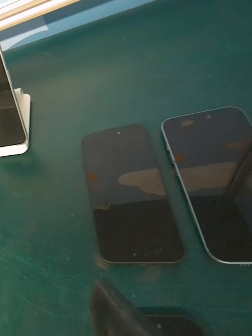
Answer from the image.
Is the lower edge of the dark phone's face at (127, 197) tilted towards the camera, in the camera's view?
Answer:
Yes.
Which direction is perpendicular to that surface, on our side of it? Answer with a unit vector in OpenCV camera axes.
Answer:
(0.01, -0.49, -0.87)
